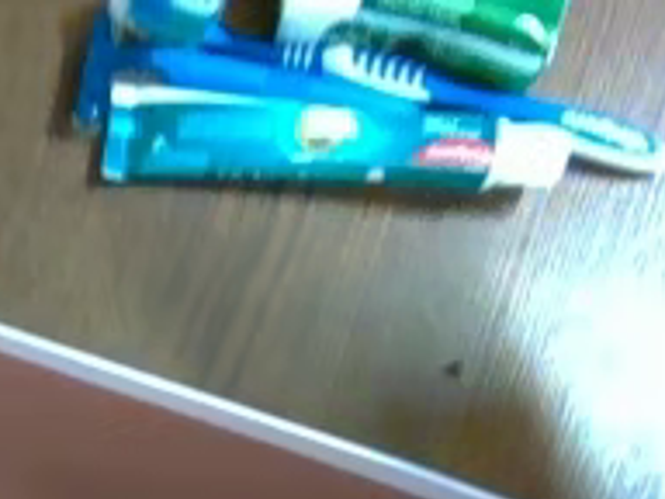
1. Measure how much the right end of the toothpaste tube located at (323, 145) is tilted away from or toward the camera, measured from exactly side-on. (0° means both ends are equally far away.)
5° away
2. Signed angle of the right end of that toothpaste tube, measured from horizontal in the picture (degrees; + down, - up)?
5
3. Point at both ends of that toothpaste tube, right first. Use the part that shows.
(565, 165) and (105, 127)
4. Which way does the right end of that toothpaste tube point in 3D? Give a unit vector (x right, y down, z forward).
[0.98, 0.15, 0.12]
